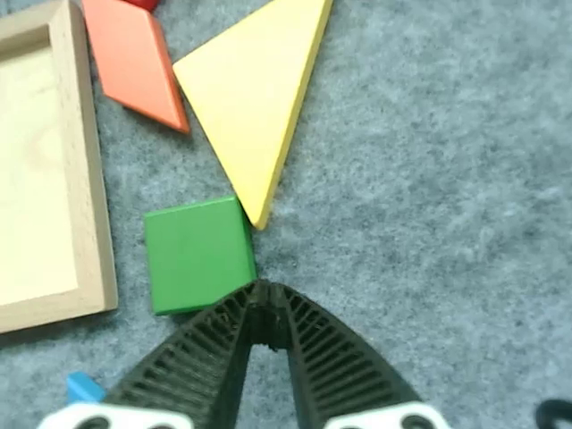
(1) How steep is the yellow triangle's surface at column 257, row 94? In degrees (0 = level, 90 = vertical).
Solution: 2°.
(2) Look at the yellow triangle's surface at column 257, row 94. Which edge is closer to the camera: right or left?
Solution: Right.
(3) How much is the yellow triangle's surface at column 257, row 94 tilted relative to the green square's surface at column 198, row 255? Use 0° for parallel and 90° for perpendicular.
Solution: 1°.
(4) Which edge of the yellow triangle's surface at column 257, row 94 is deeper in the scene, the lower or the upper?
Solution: Upper.
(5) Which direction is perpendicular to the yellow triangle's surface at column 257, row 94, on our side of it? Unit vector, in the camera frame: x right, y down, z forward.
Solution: x=-0.23, y=-0.15, z=-0.96
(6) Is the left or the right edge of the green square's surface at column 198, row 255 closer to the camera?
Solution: Right.
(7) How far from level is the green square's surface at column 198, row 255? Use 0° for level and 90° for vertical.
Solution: 2°.
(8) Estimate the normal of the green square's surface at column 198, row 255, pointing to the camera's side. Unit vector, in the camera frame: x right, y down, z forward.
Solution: x=-0.21, y=-0.16, z=-0.96
